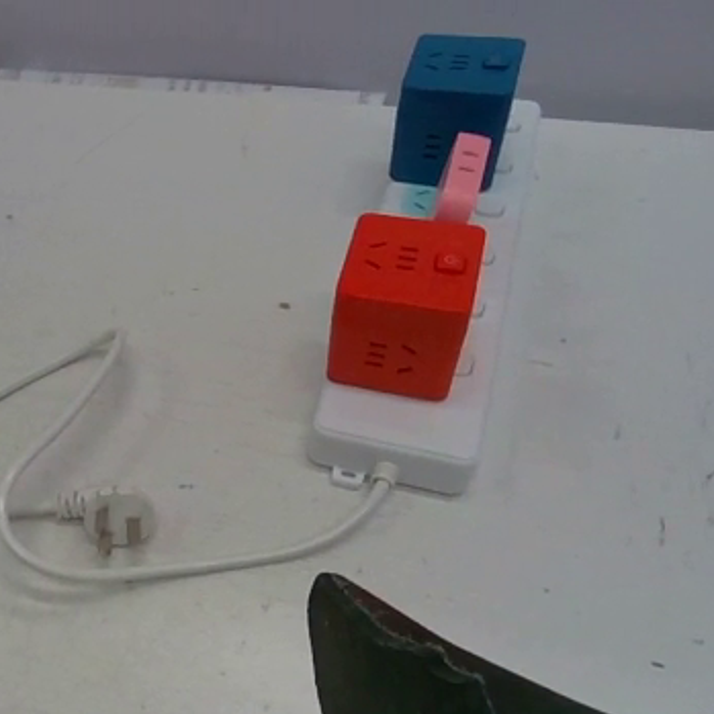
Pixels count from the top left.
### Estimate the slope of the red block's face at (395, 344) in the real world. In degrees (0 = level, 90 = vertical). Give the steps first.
Normal (right, down, forward): [-0.20, 0.69, -0.69]
Up: [0.10, -0.69, -0.72]
Result: 90°

